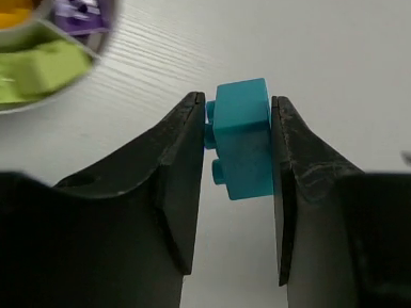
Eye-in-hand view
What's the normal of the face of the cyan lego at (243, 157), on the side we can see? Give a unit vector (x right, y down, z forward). [-0.07, 0.63, -0.77]
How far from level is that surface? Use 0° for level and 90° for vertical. 43 degrees
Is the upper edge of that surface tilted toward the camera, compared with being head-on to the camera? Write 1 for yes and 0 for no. 1
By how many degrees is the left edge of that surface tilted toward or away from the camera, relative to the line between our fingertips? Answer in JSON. {"direction": "toward", "degrees": 2}
